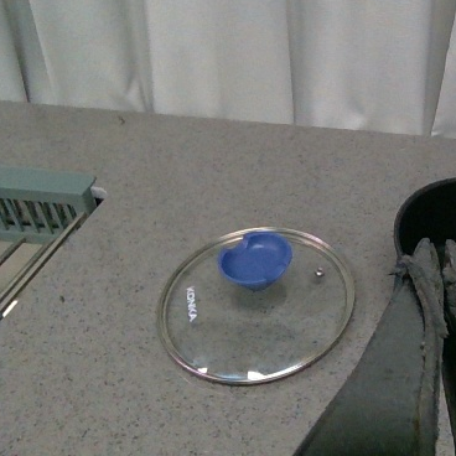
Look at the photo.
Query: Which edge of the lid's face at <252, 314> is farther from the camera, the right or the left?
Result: the left edge
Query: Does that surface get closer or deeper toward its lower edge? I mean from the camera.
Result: closer
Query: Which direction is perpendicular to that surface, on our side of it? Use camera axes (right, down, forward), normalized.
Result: (-0.13, -0.76, -0.64)
